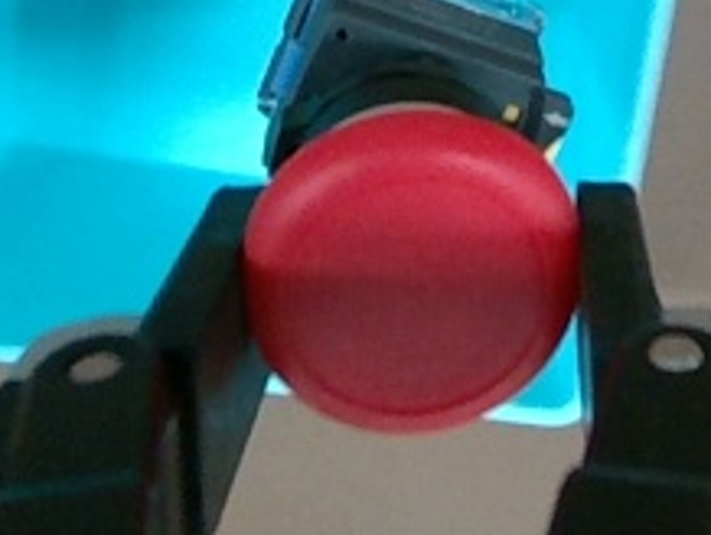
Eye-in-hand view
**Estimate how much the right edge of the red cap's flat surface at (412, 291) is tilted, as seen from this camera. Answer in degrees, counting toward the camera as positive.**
1

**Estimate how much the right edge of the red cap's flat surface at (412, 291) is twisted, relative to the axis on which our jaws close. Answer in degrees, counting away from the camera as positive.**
3

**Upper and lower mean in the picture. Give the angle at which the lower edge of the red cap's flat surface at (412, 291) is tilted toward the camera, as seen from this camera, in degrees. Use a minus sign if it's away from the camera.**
-28

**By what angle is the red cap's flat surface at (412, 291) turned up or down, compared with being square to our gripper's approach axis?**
down by 1 degree

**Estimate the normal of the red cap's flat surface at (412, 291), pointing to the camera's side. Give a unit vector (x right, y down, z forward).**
(-0.06, 0.45, -0.89)

